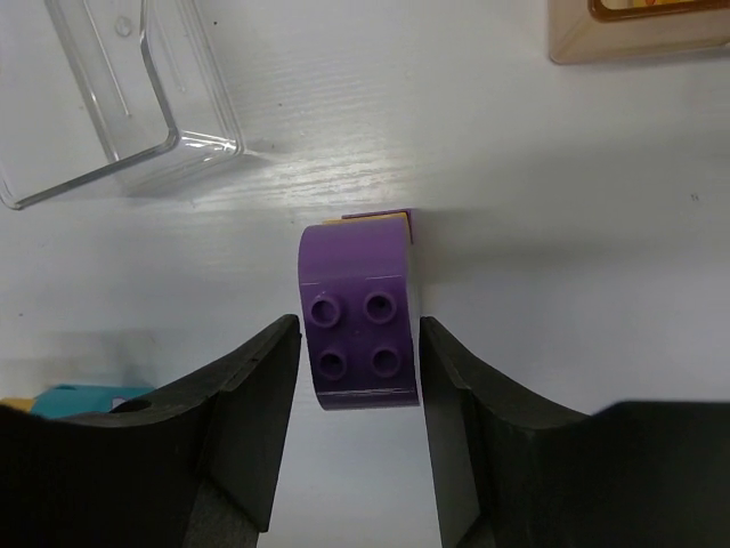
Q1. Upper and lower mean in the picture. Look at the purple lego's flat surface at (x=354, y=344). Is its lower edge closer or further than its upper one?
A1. further

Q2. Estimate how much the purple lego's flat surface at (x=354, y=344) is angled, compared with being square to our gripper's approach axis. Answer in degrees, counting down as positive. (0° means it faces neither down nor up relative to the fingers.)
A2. -38

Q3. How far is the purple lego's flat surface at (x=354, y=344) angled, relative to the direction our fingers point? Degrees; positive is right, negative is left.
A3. -4

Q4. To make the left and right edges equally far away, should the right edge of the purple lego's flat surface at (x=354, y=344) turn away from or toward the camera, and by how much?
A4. turn it away from the camera by 7°

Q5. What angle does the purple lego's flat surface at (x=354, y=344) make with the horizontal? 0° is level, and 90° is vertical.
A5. 4°

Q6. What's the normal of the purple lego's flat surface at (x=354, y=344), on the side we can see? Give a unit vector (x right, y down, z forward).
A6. [-0.09, 0.21, -0.97]

